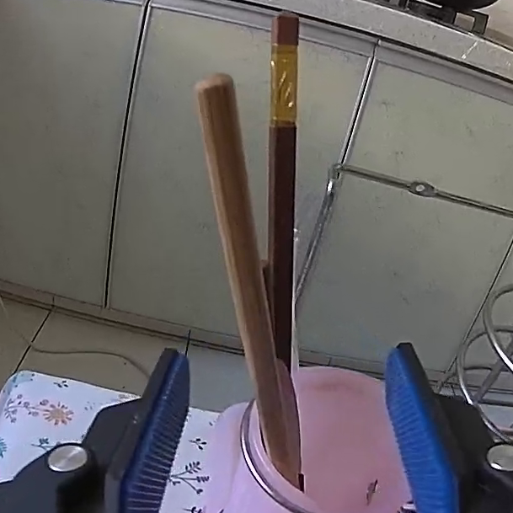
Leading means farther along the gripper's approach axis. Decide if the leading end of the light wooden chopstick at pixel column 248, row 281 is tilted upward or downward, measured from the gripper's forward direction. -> Down
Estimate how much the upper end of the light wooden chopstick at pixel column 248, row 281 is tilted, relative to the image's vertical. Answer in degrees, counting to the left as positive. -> 12
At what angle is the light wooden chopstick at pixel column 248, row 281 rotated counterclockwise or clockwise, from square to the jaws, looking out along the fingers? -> 8° CCW
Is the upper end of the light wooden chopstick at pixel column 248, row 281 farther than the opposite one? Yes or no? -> No
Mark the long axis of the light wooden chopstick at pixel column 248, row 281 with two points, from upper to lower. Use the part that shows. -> column 209, row 75 and column 292, row 485
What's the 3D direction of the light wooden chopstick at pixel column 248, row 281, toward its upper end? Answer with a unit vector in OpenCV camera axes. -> (-0.15, -0.81, -0.57)
